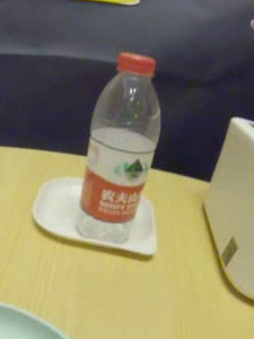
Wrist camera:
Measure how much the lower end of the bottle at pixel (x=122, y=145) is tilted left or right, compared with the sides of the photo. Left by 10 degrees
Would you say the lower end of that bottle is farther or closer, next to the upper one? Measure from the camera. Farther
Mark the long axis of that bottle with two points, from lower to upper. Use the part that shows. (x=101, y=240) and (x=135, y=53)
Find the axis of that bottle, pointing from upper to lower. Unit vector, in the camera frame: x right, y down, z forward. x=-0.21, y=0.92, z=0.33
